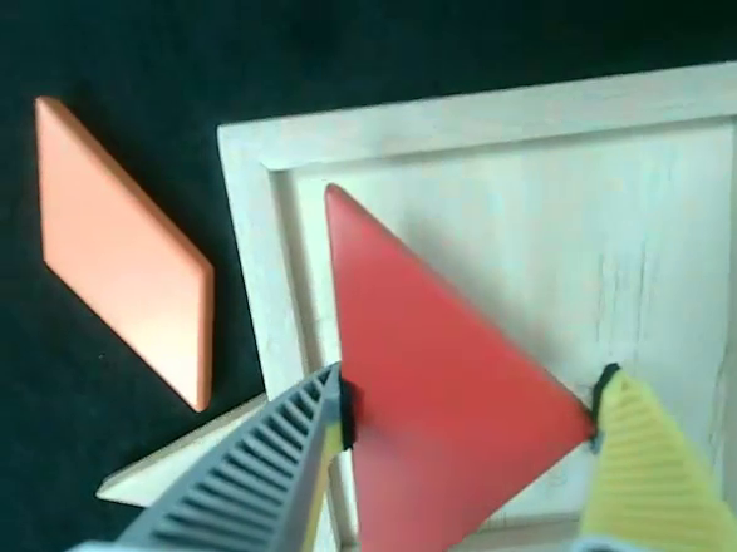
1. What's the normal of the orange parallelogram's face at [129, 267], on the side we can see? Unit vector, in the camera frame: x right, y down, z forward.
(-0.07, 0.25, -0.97)
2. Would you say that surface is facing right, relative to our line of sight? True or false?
false
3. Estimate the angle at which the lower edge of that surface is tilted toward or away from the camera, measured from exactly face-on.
away from the camera by 15 degrees
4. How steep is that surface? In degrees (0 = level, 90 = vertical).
2 degrees
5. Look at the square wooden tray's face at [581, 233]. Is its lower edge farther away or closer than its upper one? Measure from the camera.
farther away
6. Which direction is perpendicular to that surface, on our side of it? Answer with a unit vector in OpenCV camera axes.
(-0.03, 0.25, -0.97)
